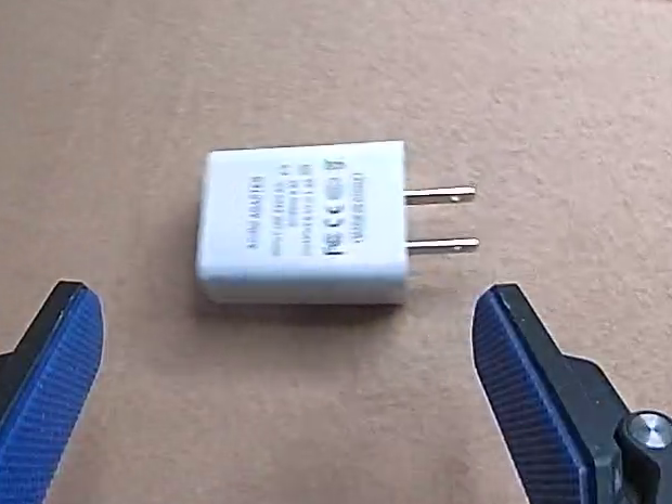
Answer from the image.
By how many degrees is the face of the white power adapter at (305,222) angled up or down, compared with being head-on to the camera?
20° up.
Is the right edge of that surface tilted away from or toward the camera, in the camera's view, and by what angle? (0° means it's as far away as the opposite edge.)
9° toward.
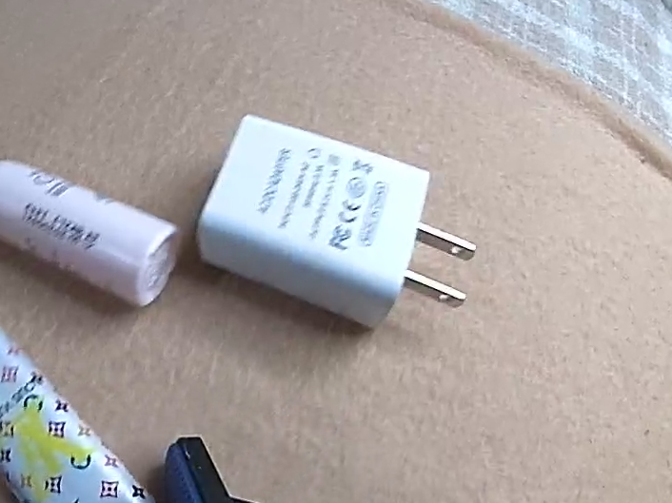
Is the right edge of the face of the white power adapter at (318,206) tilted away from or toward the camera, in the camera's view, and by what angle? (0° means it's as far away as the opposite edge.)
6° away.
